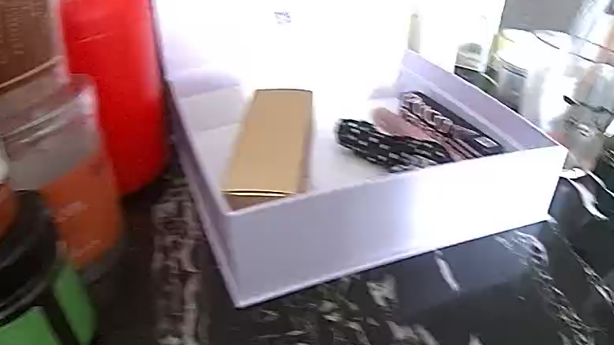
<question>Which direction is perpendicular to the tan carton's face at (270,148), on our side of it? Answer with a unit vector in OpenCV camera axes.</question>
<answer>(0.03, -0.72, -0.70)</answer>
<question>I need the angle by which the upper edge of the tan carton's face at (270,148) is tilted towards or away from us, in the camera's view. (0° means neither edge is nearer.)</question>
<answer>away by 49°</answer>
